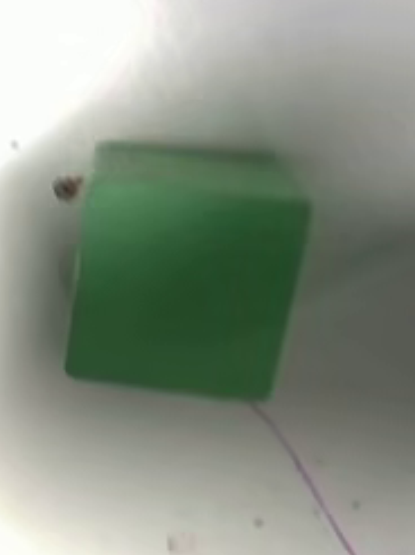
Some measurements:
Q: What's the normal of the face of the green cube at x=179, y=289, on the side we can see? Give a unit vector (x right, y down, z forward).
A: (0.10, 0.33, -0.94)
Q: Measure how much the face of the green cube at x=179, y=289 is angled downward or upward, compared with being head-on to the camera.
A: 20° down
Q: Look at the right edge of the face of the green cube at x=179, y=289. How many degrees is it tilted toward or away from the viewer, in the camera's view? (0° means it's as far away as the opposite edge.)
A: 4° away
